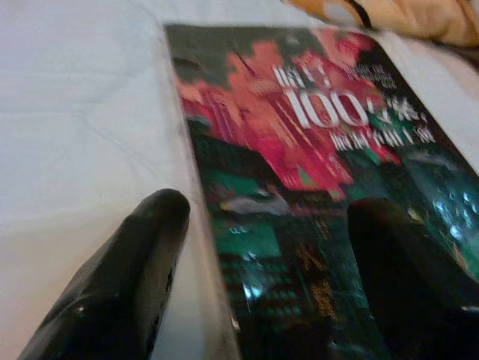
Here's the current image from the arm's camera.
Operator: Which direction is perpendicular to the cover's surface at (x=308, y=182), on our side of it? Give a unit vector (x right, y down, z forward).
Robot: [0.22, -0.57, -0.79]
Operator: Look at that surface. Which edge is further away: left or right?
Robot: Right.
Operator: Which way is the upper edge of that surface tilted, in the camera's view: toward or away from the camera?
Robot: Away.
